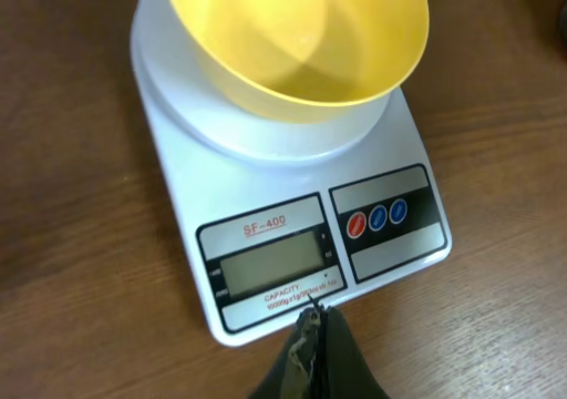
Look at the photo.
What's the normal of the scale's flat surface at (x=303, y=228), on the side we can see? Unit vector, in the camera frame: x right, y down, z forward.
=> x=0.23, y=-0.13, z=-0.96
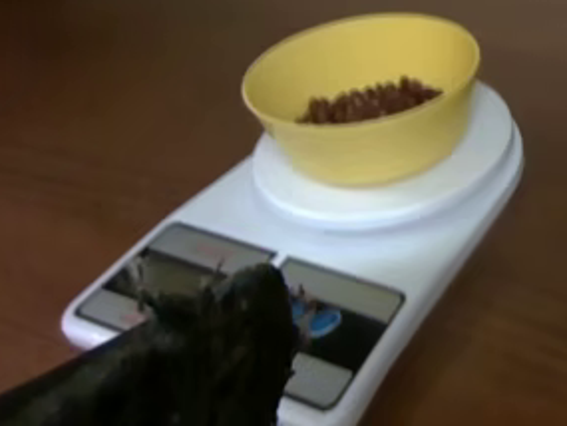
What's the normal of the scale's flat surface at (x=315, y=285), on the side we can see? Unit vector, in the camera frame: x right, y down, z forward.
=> x=-0.31, y=-0.70, z=-0.65
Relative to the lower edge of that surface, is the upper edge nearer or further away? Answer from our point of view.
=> Further away.
